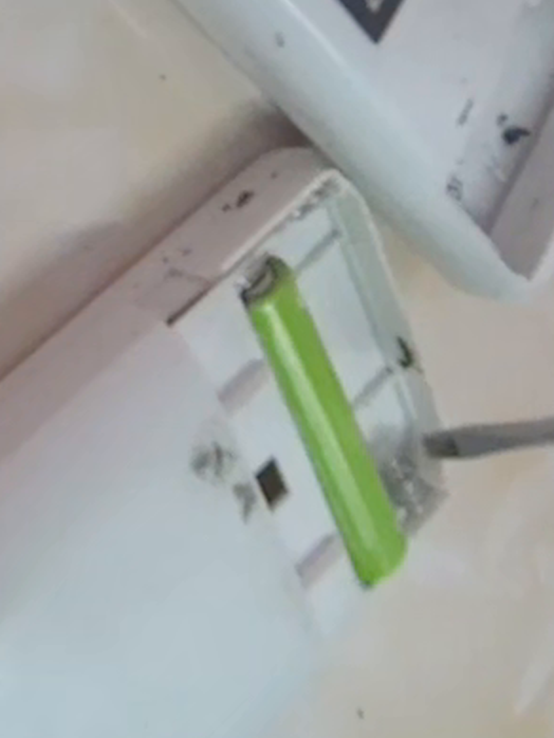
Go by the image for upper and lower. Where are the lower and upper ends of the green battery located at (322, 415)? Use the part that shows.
(394, 577) and (255, 264)
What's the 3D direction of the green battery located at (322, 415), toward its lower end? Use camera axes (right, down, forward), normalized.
(0.37, 0.78, 0.50)
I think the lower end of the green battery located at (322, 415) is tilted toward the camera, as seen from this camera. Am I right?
No
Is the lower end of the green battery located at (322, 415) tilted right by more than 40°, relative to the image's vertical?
No
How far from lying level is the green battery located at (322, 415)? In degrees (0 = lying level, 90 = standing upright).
4°
